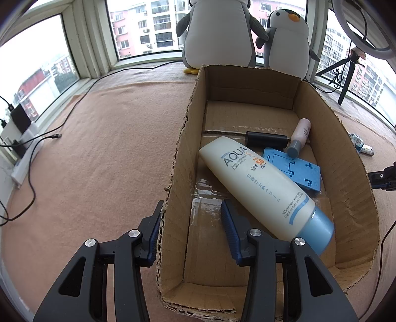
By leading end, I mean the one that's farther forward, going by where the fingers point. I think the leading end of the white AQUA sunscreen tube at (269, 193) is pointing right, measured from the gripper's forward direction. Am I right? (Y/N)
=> N
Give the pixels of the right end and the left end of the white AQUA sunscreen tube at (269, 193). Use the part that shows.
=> (326, 247) and (205, 141)
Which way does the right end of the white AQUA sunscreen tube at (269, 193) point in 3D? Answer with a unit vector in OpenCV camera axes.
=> x=0.62, y=0.57, z=-0.54
